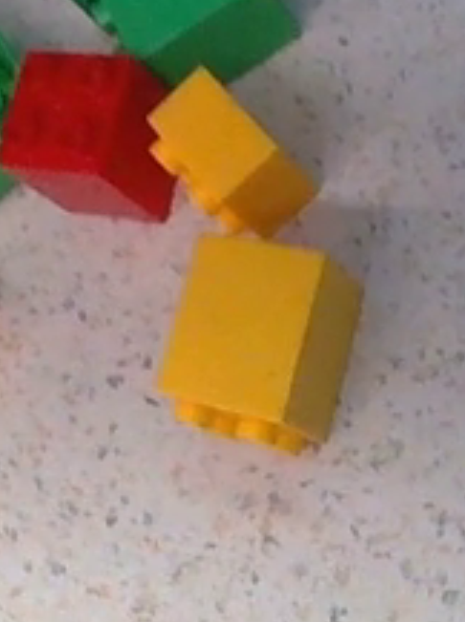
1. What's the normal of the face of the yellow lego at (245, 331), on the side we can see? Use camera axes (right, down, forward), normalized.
[-0.36, -0.24, -0.90]
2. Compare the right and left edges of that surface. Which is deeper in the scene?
left
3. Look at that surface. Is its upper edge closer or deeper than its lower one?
deeper
